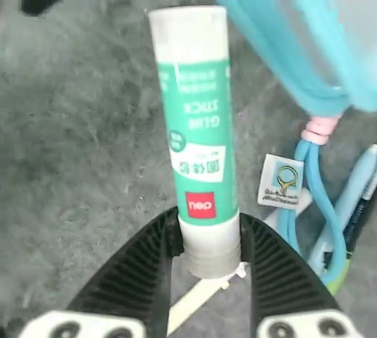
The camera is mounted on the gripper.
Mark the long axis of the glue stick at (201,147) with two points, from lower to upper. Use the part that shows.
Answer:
(214,278) and (186,6)
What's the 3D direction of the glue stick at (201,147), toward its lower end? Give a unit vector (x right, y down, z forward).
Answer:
x=0.11, y=0.91, z=0.41
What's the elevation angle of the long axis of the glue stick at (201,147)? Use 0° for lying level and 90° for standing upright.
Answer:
12°
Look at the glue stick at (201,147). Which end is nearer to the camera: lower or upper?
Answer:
upper
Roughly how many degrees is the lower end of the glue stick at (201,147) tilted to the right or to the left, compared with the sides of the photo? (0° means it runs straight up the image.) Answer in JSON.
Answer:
{"direction": "right", "degrees": 6}
